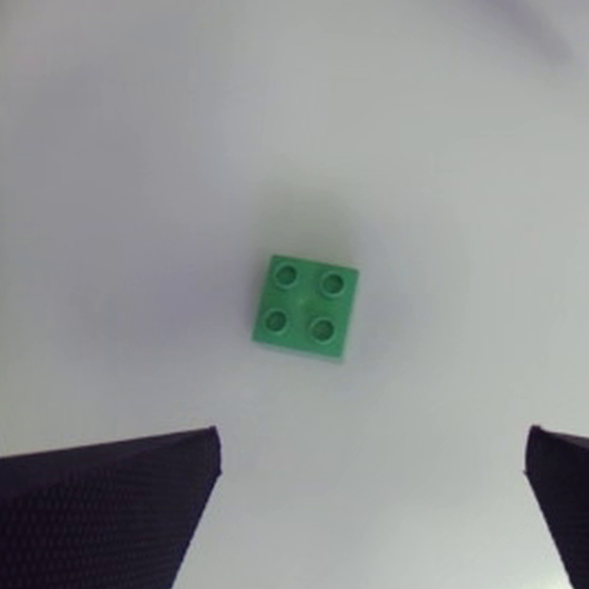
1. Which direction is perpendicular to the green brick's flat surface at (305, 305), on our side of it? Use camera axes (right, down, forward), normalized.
[-0.10, -0.23, -0.97]
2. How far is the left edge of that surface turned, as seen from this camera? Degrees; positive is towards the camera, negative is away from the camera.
-4
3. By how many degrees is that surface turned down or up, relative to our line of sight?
12 deg up
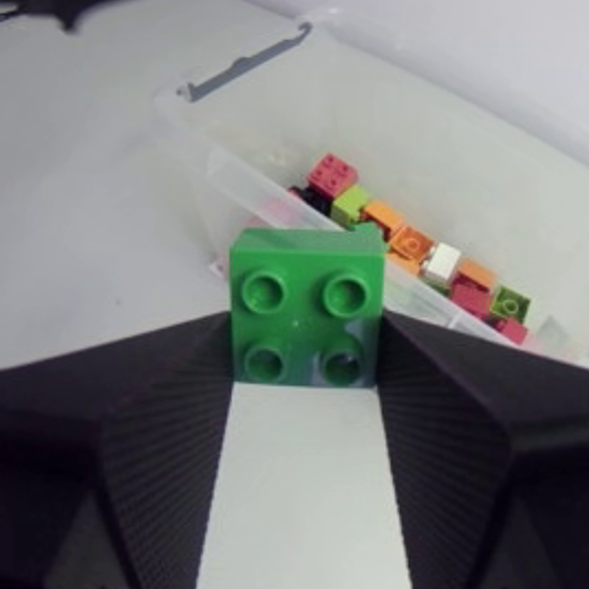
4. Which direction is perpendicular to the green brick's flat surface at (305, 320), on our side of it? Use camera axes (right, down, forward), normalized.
[-0.04, 0.27, -0.96]
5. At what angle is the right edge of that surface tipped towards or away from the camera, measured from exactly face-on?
1 deg towards the camera
